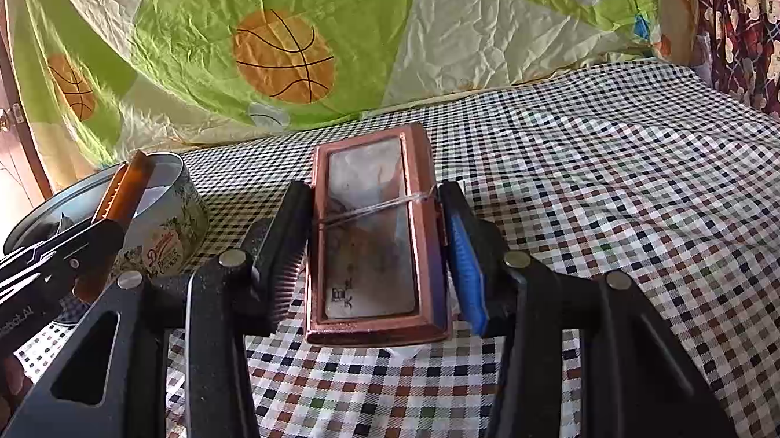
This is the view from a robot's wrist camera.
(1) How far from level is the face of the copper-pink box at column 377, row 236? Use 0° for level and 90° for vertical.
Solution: 31°
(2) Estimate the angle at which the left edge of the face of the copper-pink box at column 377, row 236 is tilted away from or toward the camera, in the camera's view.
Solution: Away by 18°
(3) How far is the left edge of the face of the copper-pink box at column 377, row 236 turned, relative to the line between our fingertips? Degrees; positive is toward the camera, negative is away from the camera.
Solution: -18
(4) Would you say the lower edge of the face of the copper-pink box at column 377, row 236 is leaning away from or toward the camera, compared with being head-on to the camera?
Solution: Toward
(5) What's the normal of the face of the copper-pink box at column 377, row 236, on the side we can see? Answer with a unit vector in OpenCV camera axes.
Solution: [-0.26, -0.38, -0.89]
